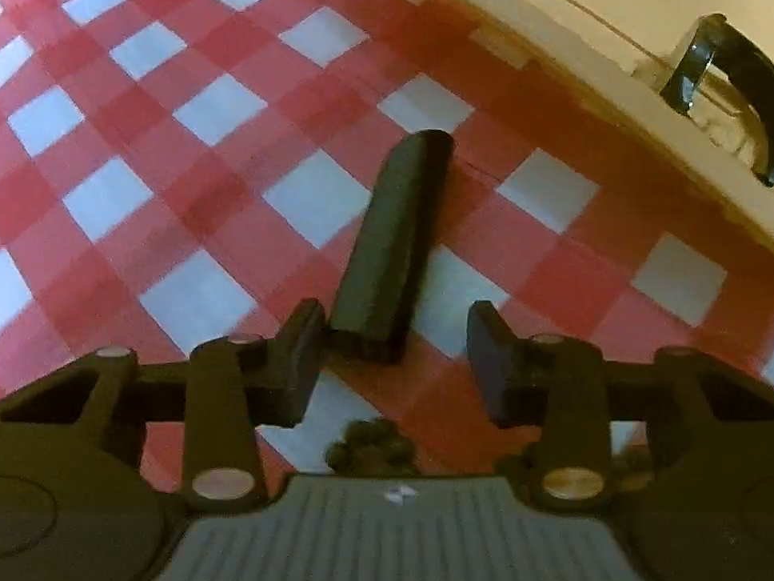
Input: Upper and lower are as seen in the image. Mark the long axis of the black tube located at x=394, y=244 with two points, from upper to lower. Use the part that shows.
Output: x=427, y=126 and x=360, y=361
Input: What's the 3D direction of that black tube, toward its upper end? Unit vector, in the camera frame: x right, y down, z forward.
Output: [0.24, -0.86, 0.44]
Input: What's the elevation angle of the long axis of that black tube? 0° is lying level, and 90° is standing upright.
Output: 3°.
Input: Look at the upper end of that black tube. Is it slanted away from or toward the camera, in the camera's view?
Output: Away from the camera.
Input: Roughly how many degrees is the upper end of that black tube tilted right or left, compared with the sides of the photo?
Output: Right by 16°.
